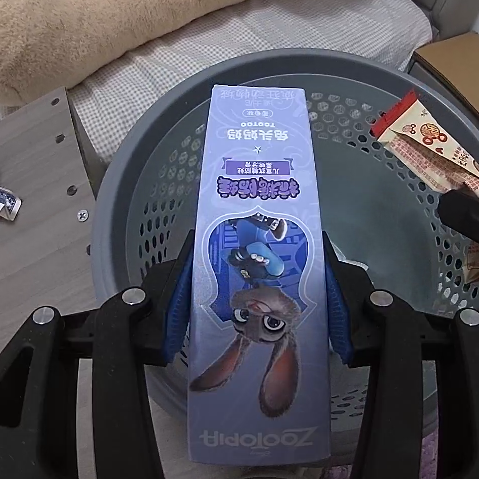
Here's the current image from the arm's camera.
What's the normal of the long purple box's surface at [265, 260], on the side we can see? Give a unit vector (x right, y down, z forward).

[0.00, -0.32, -0.95]

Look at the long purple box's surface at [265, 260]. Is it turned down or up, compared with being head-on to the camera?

up

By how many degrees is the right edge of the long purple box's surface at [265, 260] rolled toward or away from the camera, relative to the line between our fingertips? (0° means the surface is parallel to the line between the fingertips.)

away by 2°

